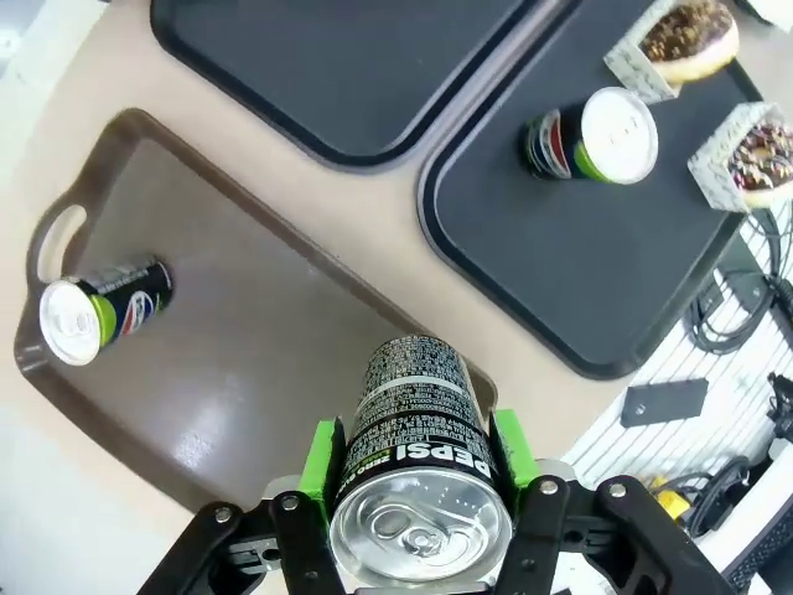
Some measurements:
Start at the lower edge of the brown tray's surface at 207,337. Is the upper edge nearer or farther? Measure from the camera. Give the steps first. Normal (right, down, forward): [0.06, 0.25, -0.97]
Result: nearer
